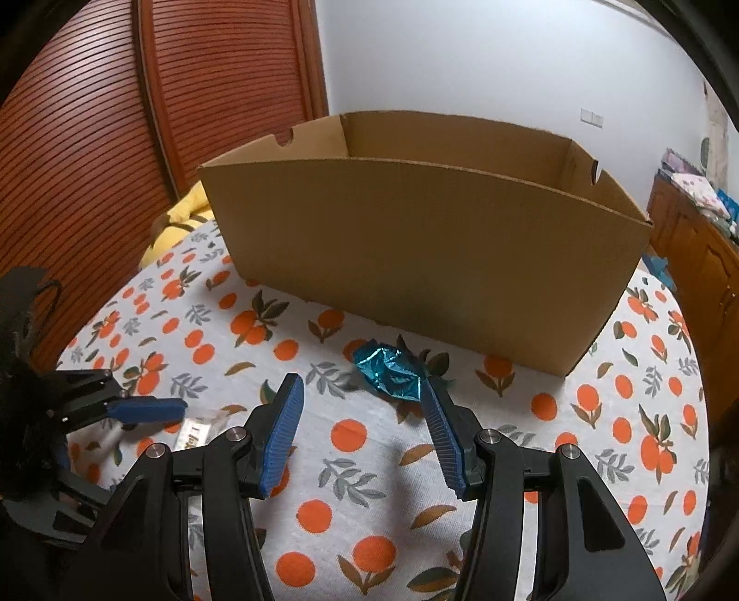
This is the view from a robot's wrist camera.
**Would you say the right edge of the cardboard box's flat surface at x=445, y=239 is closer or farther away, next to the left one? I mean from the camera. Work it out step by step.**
Normal (right, down, forward): x=-0.43, y=0.67, z=-0.60
Result: closer

